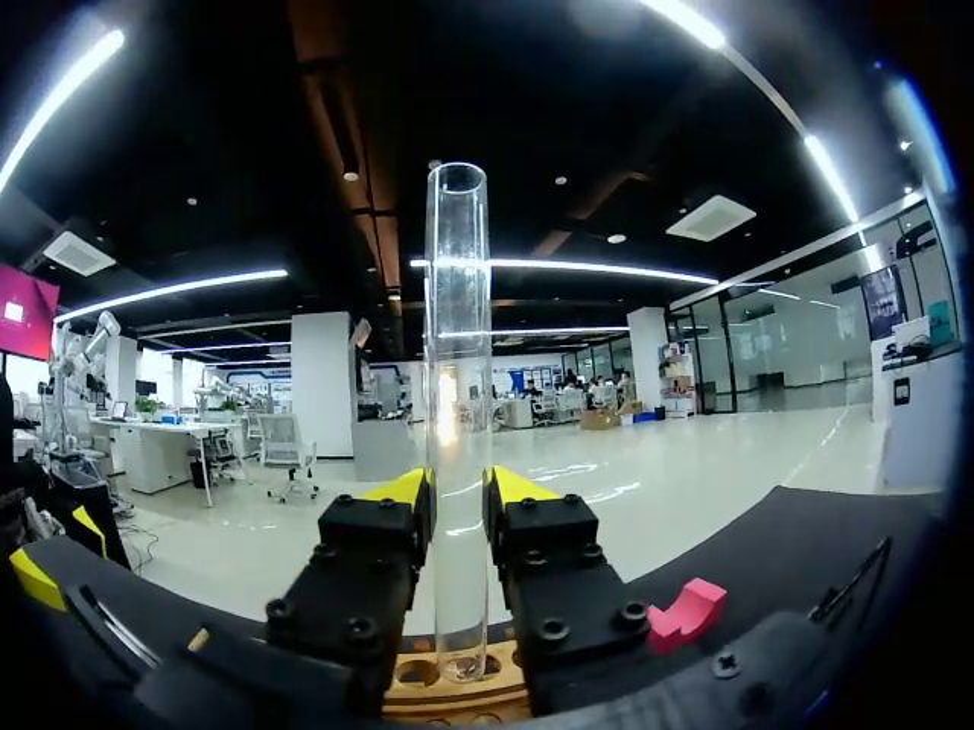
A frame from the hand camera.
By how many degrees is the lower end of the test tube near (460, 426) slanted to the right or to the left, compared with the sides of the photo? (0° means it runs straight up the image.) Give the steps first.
Ends: lower (462, 682); upper (461, 163)
Result: 0 degrees
